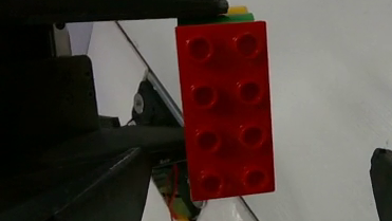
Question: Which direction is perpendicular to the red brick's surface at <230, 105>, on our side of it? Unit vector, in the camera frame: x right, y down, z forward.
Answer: x=-0.07, y=0.23, z=-0.97

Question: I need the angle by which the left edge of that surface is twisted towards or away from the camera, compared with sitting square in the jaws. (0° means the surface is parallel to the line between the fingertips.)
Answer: towards by 5°

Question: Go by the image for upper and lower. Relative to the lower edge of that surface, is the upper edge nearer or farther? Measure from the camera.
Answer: nearer

